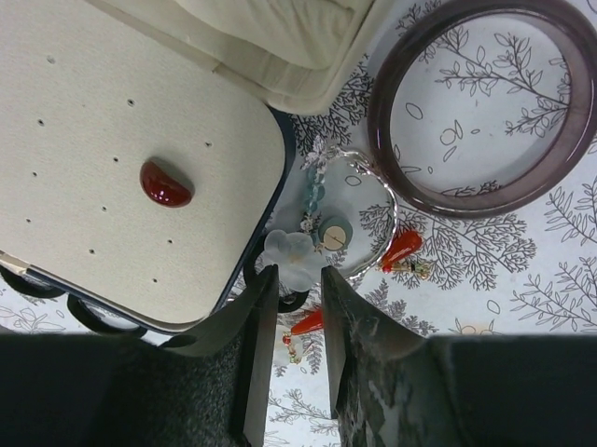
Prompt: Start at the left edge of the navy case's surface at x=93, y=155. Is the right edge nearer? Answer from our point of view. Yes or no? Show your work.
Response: Normal (right, down, forward): (-0.12, 0.45, -0.88)
Result: yes

